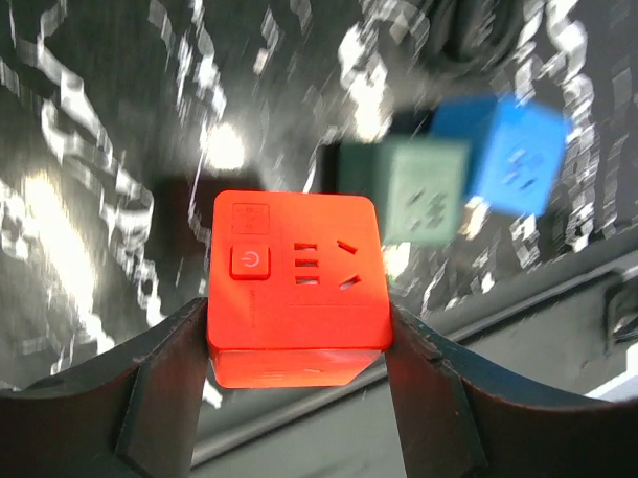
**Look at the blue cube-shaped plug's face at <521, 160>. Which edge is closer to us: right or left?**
Left.

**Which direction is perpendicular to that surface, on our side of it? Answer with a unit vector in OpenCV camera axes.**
(0.38, 0.21, -0.90)

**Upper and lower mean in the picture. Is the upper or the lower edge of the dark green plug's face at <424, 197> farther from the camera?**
Lower.

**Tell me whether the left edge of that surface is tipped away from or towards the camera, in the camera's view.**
Towards.

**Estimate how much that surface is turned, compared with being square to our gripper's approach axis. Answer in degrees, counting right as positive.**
23

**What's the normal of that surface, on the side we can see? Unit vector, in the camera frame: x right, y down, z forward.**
(0.37, 0.21, -0.91)

